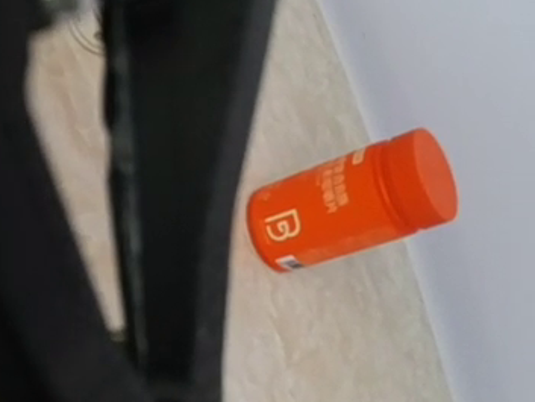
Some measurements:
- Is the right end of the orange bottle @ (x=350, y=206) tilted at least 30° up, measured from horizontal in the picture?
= No
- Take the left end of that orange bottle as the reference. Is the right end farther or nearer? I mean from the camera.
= Nearer
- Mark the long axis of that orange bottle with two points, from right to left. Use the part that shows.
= (x=453, y=173) and (x=250, y=238)
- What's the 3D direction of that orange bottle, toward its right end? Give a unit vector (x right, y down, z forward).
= (0.82, -0.28, -0.50)
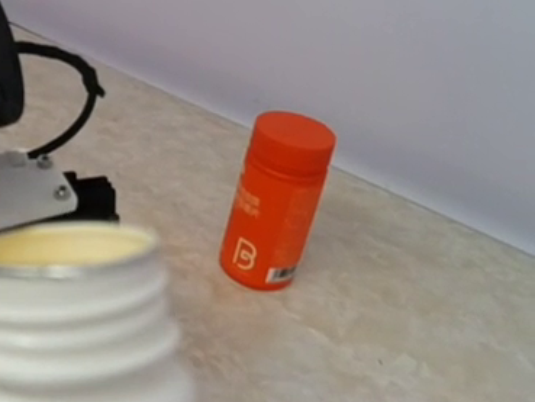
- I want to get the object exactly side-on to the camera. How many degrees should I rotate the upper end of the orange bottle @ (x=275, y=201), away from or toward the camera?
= Turn it away from the camera by 28°
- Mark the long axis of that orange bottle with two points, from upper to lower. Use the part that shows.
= (x=300, y=115) and (x=249, y=286)
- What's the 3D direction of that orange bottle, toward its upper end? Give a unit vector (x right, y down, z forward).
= (0.25, -0.85, -0.46)
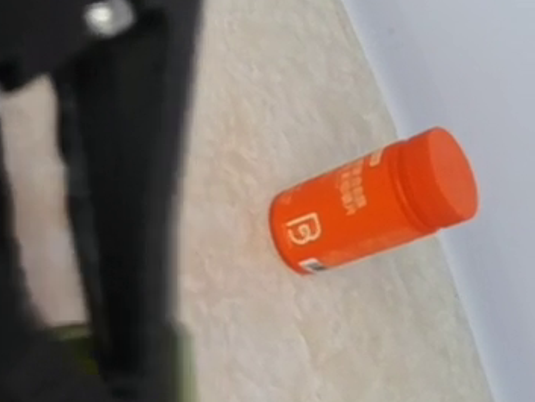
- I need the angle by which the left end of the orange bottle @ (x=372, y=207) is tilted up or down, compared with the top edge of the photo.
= Down by 24°
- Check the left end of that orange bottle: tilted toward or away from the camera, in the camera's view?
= Away from the camera
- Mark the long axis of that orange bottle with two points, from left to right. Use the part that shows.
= (x=277, y=249) and (x=469, y=164)
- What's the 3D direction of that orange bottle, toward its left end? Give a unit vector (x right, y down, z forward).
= (-0.75, 0.37, 0.54)
